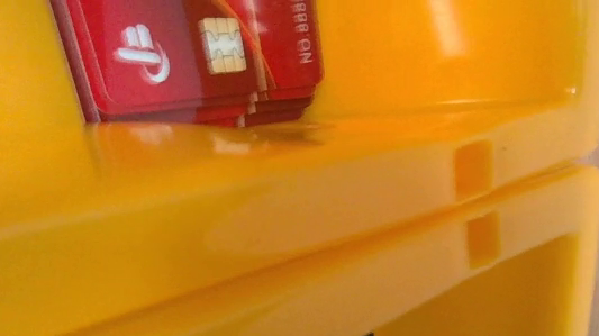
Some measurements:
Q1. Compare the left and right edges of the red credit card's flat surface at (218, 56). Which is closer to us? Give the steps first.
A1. Normal (right, down, forward): [0.52, 0.08, -0.85]
Result: left

